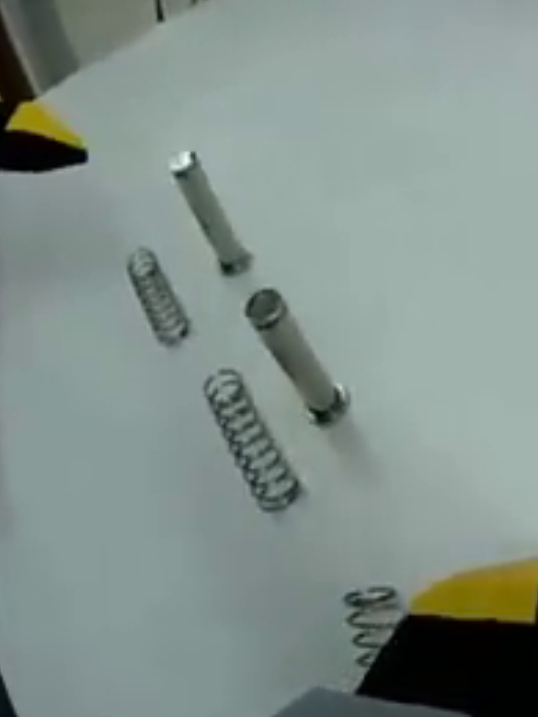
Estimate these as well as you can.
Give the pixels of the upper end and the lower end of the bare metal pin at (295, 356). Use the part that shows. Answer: (254, 293) and (338, 418)
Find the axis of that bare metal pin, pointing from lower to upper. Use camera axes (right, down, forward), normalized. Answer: x=-0.39, y=-0.52, z=-0.76
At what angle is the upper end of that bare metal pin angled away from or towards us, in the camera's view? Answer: 52 degrees towards us
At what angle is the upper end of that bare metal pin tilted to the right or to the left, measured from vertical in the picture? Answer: 34 degrees to the left
